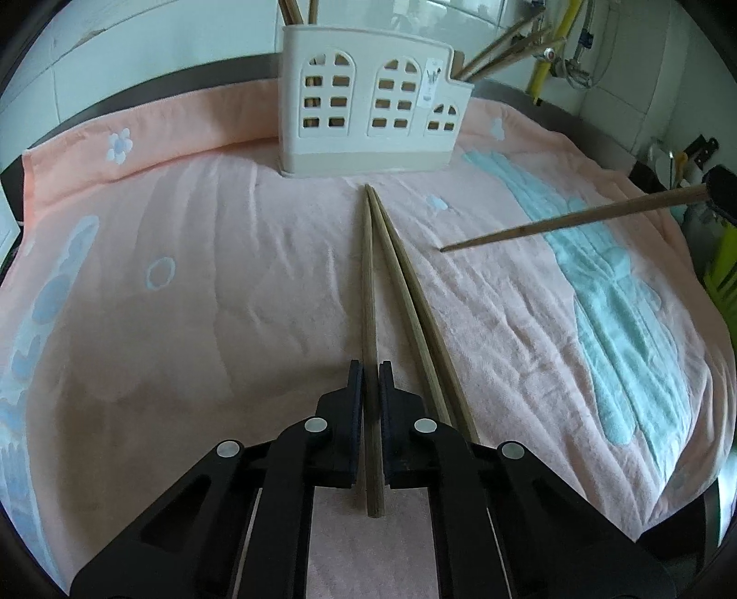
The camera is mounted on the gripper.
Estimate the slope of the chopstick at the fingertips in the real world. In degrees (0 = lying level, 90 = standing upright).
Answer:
0°
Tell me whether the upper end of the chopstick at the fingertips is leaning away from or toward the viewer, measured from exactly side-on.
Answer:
away
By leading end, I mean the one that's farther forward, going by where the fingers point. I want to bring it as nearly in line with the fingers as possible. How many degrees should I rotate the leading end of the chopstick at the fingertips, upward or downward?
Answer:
turn it 36° down
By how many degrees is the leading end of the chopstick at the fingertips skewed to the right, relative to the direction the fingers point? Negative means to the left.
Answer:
-2
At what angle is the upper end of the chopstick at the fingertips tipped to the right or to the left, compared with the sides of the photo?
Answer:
2° left
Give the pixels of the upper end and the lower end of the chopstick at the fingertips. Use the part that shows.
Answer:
366,197 and 374,517
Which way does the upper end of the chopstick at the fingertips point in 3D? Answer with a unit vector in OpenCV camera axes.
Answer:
(-0.02, -0.79, 0.62)
